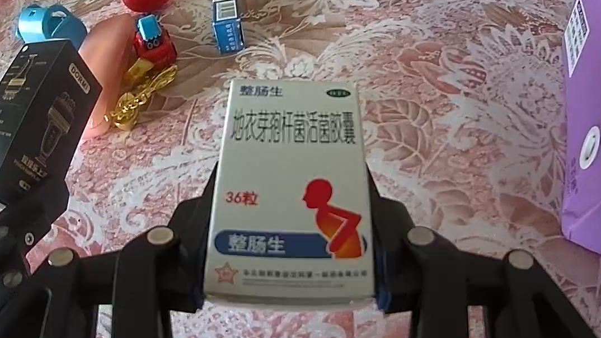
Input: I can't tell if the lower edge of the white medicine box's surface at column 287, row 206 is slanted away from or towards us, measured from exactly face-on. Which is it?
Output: Towards
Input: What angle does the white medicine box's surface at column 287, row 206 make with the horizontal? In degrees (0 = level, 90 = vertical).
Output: 10°
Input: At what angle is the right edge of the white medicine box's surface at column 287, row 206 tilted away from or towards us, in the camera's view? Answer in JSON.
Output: {"direction": "away", "degrees": 1}
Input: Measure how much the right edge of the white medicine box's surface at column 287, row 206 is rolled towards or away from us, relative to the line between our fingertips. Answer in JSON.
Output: {"direction": "away", "degrees": 1}
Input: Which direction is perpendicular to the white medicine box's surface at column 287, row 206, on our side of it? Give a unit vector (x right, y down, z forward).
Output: (0.04, -0.44, -0.90)
